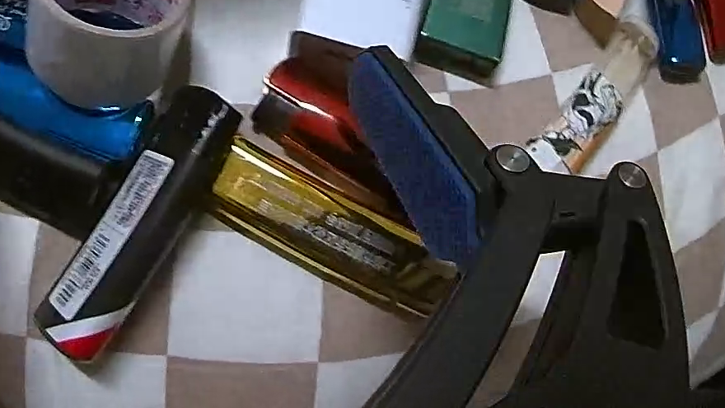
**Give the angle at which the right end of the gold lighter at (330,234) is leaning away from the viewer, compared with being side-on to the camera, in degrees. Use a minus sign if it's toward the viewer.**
6

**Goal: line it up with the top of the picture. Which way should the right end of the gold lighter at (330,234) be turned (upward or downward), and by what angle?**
Turn it 30 deg up

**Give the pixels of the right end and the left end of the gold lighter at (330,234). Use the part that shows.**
(446,296) and (216,163)

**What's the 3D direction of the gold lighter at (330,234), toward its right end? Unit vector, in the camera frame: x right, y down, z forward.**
[0.85, 0.52, 0.11]

